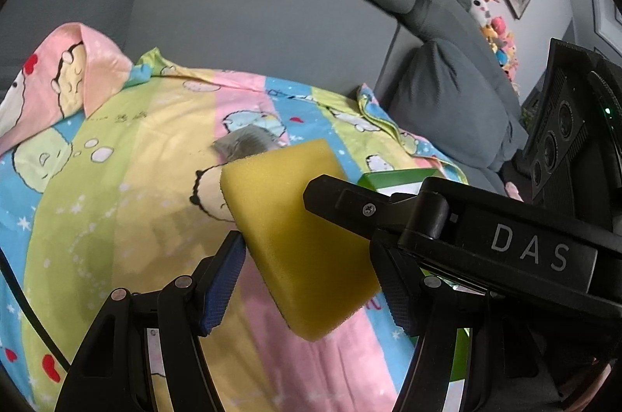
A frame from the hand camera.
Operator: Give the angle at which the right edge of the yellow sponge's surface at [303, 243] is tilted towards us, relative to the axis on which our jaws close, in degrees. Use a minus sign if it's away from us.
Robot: -19
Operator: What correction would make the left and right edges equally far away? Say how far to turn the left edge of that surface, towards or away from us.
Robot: turn it 19° away from us
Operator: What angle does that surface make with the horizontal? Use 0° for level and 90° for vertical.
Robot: 27°
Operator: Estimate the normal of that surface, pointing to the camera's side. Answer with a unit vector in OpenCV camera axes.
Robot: (0.36, -0.21, -0.91)
